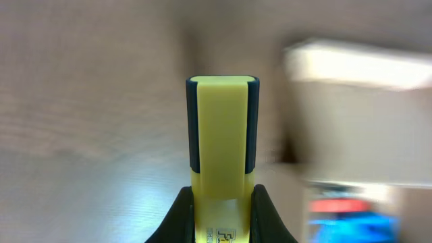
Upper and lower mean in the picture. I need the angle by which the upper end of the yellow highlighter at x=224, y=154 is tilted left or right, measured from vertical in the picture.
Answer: 2 deg left
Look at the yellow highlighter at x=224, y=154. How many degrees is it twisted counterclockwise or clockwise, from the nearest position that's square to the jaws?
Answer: 3 deg counterclockwise
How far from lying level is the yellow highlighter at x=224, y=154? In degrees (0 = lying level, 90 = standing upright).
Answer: 10 deg
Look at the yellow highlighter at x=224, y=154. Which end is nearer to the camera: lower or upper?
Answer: the upper end
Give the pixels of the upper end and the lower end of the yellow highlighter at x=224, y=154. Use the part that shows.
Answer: x=221, y=75 and x=227, y=242
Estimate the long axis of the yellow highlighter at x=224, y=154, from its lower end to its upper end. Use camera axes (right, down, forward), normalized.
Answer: (-0.04, -0.98, -0.20)
